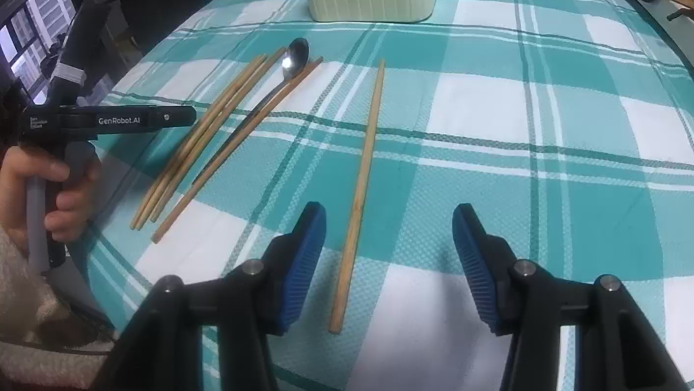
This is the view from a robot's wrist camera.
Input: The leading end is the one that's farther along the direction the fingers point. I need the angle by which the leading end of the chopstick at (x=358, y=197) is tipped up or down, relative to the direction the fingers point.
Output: up by 31°
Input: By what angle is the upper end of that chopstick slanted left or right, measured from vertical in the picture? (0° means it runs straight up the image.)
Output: right by 10°
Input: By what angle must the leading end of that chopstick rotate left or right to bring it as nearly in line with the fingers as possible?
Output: turn it left by 6°
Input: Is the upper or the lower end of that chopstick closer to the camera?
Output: lower
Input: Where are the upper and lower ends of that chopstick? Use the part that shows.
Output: (x=384, y=59) and (x=336, y=334)
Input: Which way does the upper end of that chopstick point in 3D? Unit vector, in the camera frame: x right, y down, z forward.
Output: (0.18, -0.84, 0.51)
